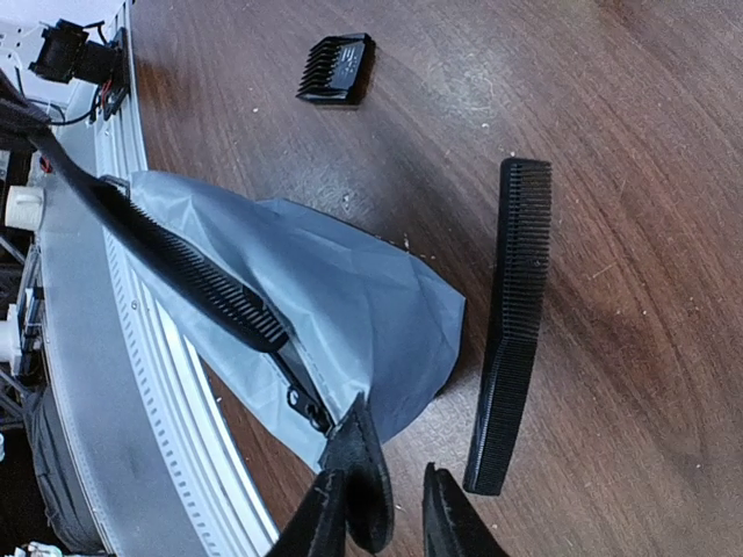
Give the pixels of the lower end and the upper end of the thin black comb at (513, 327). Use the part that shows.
(482, 494) and (526, 159)
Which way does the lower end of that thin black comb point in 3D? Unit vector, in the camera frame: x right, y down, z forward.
x=-0.10, y=0.99, z=0.04
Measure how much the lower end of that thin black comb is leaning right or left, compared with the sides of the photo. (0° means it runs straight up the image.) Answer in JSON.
{"direction": "left", "degrees": 8}
